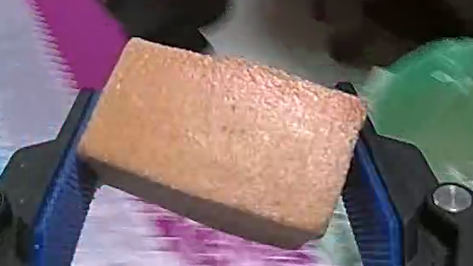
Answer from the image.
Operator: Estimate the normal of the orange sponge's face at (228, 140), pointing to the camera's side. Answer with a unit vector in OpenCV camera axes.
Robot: [0.01, -0.42, -0.91]
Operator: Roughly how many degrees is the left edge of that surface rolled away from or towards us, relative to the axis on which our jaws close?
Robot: 2 deg away from us
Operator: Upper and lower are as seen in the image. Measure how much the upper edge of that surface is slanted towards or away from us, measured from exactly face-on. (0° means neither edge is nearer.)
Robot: 24 deg away from us
